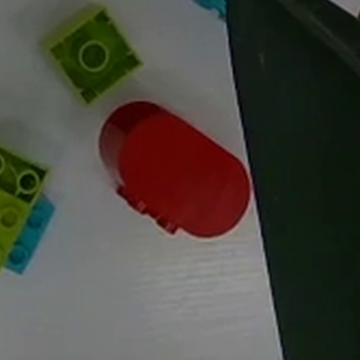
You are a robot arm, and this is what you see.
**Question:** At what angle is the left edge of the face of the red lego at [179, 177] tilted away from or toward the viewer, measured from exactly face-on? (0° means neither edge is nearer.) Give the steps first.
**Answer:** Normal (right, down, forward): x=0.33, y=0.27, z=-0.91
Result: 20° toward

